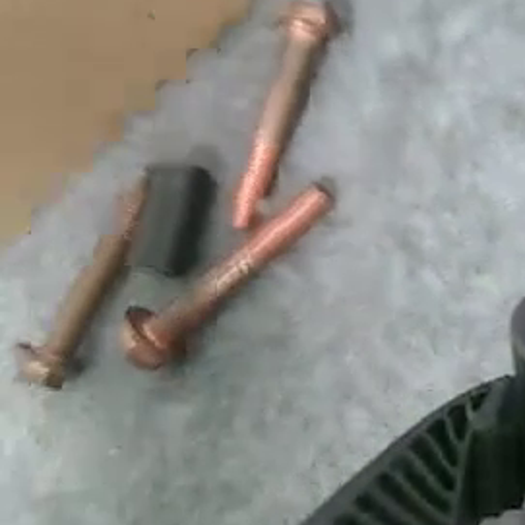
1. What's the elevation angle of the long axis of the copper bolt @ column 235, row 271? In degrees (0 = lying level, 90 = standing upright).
3°
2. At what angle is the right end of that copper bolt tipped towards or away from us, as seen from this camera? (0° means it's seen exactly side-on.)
20° towards us
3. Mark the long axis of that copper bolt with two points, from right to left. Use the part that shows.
column 330, row 189 and column 131, row 361
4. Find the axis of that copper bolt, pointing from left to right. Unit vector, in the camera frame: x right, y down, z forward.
[0.69, -0.65, -0.32]
